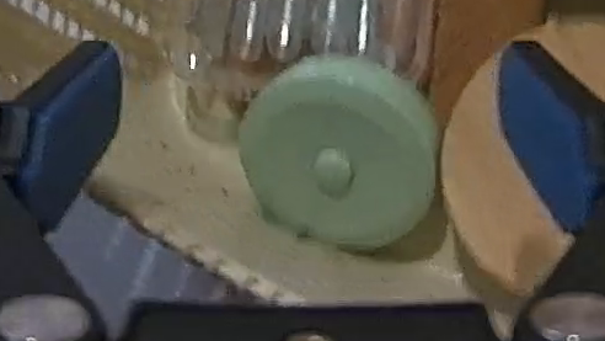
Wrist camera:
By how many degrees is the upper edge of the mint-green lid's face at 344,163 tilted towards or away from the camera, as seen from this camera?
15 deg towards
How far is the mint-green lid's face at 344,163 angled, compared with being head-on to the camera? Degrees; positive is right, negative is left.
-19
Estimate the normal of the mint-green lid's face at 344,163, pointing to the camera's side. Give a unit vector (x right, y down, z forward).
(-0.36, 0.25, -0.90)
